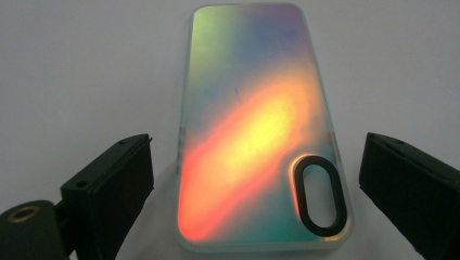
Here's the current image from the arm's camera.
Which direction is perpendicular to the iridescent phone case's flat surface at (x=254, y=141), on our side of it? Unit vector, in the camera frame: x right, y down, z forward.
x=0.01, y=-0.45, z=-0.89
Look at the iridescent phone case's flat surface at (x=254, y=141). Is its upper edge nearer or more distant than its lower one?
More distant
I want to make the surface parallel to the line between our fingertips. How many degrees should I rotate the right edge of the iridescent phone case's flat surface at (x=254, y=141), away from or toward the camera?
Turn it toward the camera by 1 degree
